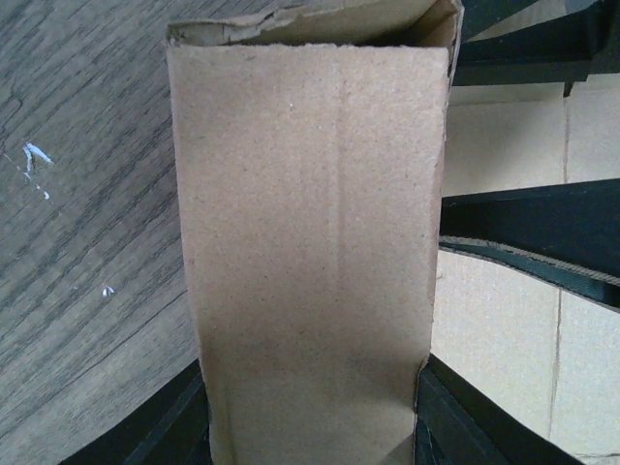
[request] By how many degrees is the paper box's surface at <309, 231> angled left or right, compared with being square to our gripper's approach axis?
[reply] 5 deg right
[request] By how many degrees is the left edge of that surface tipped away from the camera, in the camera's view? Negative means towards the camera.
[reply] -4
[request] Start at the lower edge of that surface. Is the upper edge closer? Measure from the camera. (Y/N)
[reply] Y
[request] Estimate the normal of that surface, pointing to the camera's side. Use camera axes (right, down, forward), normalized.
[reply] x=0.07, y=0.19, z=-0.98
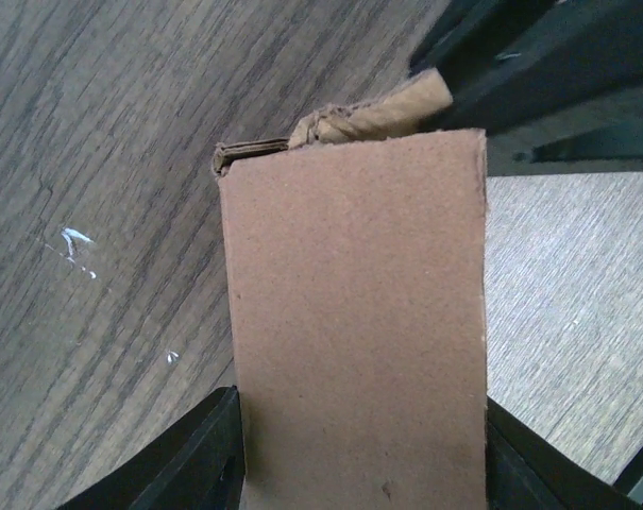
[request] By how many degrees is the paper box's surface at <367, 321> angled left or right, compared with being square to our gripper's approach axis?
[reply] 24 deg left
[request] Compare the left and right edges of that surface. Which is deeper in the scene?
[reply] left
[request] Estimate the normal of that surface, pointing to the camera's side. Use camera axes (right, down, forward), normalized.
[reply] x=-0.44, y=0.14, z=-0.89
